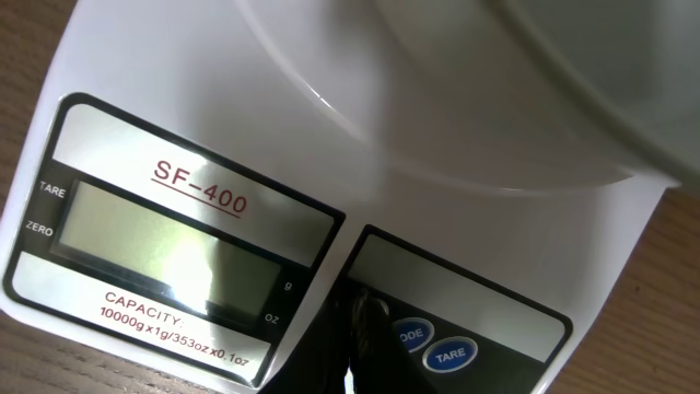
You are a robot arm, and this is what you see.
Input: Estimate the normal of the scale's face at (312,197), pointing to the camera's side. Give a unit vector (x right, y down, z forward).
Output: (0.07, 0.21, -0.97)
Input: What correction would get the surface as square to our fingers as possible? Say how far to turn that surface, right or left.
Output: Turn it left by 5 degrees.
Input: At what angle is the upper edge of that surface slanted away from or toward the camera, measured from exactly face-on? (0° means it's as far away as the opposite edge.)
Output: Toward the camera by 12 degrees.
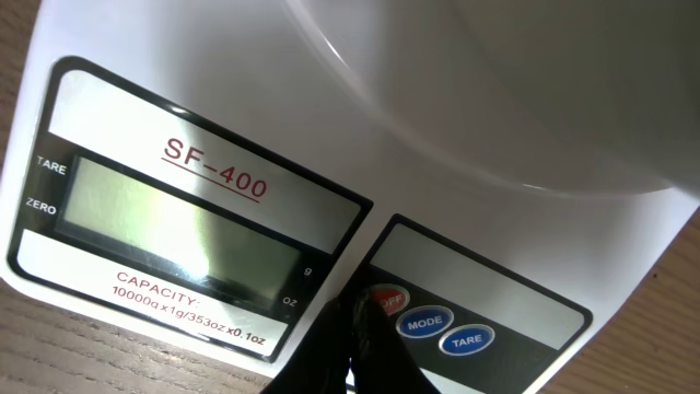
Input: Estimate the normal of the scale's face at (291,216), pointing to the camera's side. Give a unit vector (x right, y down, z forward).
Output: (0.07, 0.37, -0.93)
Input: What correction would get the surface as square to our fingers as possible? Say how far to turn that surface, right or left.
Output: Turn it left by 5 degrees.
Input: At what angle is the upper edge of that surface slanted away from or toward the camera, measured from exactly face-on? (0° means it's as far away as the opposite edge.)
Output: Toward the camera by 25 degrees.
